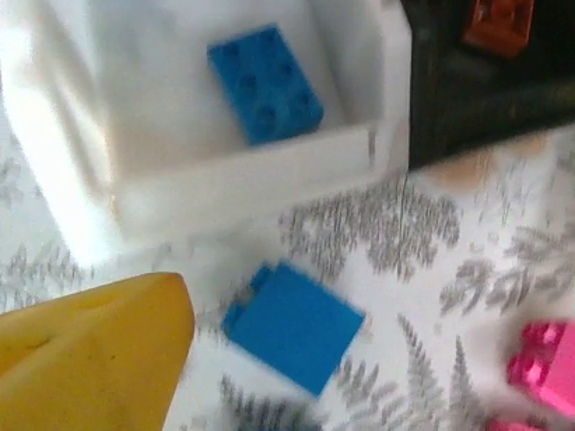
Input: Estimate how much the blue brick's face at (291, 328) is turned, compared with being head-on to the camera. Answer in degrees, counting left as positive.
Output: -5
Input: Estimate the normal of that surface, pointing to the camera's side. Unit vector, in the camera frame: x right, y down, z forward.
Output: [0.07, -0.19, -0.98]
